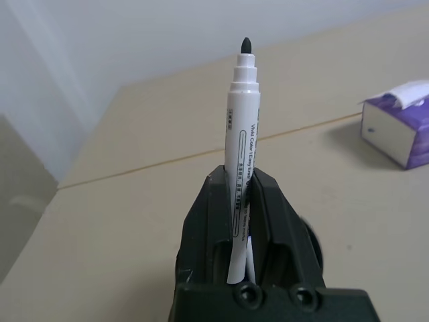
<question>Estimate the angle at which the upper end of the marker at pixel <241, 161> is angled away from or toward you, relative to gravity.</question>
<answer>21 degrees away.</answer>
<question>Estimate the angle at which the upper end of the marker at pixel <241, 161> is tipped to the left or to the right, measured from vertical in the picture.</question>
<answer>2 degrees right.</answer>
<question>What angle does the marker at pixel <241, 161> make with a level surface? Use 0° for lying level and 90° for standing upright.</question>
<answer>66 degrees.</answer>
